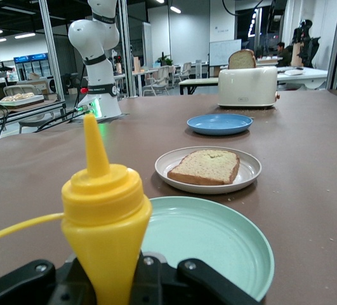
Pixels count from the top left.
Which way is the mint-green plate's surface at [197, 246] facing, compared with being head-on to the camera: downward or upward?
up
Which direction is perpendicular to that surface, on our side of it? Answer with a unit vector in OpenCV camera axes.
[-0.07, -0.93, -0.37]
